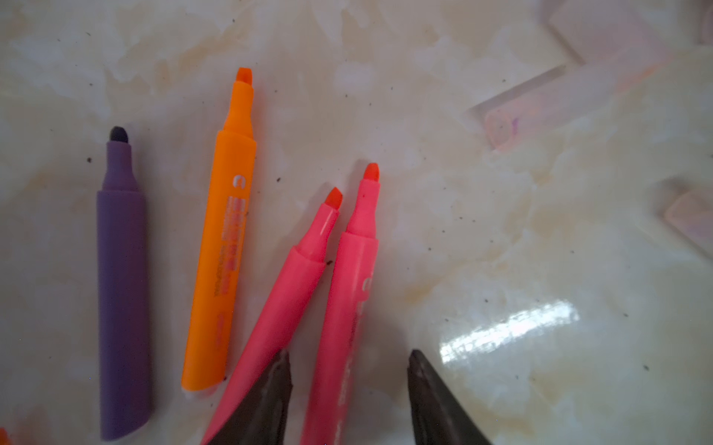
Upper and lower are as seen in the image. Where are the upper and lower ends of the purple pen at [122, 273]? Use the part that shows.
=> [119, 127] and [126, 435]
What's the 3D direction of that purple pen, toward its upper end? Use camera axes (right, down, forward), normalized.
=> x=-0.02, y=-1.00, z=0.00
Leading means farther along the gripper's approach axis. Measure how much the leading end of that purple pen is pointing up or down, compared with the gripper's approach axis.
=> up by 63 degrees
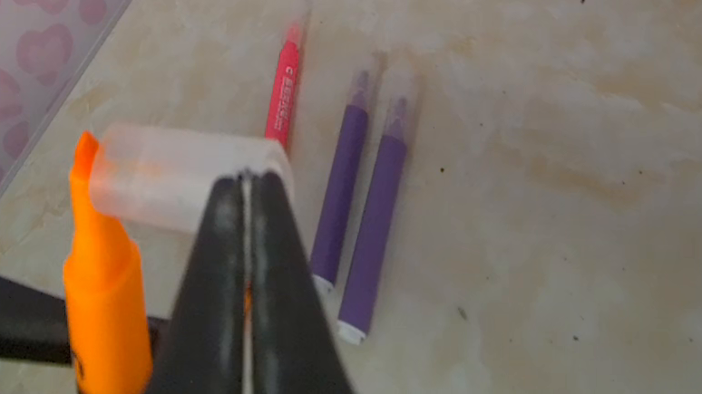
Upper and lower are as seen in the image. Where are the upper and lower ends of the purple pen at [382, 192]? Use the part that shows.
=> [411, 62] and [349, 343]
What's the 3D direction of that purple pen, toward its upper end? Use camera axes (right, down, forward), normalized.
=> x=0.30, y=-0.91, z=0.29
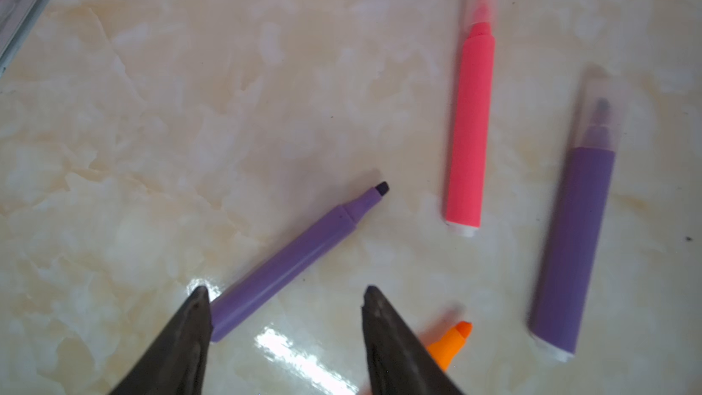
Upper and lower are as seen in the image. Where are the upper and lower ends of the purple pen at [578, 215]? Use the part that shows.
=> [608, 77] and [548, 353]
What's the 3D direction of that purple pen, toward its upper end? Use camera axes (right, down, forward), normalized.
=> x=0.32, y=-0.95, z=0.00
